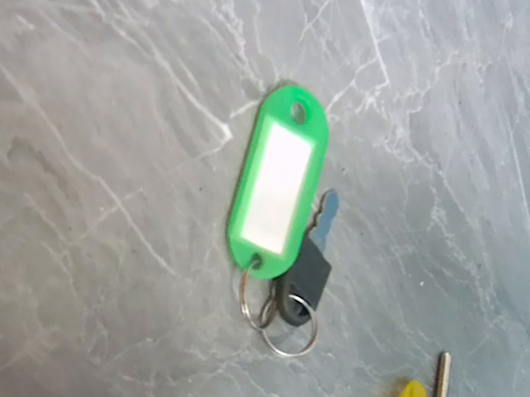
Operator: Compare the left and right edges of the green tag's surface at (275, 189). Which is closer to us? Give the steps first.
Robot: Normal (right, down, forward): x=0.58, y=-0.12, z=-0.81
Result: left
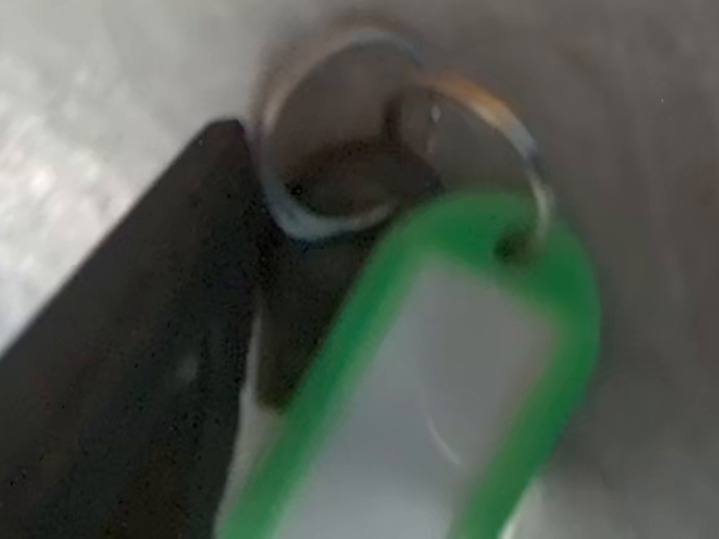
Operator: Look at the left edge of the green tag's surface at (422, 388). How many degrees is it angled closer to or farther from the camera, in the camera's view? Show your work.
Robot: Normal (right, down, forward): x=-0.06, y=0.41, z=-0.91
Result: 0°
